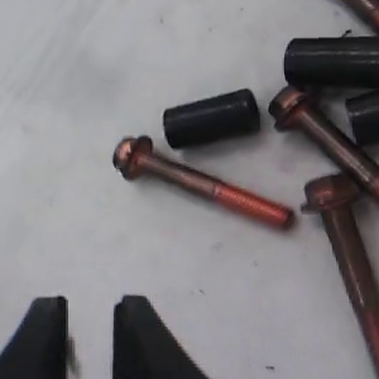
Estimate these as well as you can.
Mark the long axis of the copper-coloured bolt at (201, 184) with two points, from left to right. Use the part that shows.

(116, 147) and (292, 223)

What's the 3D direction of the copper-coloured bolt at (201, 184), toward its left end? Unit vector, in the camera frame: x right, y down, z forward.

[-0.82, -0.37, 0.43]

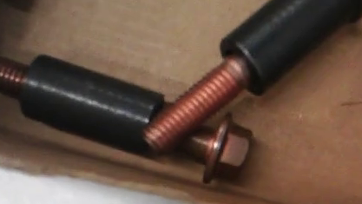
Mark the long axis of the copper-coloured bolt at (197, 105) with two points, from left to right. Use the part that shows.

(150, 145) and (246, 64)

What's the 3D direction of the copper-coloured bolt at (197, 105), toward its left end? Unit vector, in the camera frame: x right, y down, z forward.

[-0.75, 0.63, -0.19]

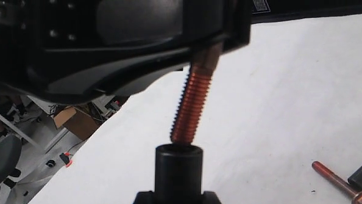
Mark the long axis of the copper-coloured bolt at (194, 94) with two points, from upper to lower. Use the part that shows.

(210, 40) and (180, 145)

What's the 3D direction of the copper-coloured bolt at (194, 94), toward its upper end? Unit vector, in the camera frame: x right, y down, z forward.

[0.26, -0.95, -0.19]

